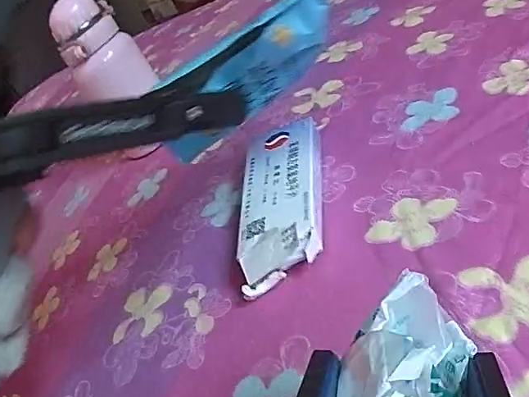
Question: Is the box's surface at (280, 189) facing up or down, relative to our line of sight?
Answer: up

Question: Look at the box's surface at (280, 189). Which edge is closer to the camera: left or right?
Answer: right

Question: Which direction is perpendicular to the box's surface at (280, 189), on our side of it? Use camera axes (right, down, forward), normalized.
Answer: [-0.48, -0.70, -0.53]

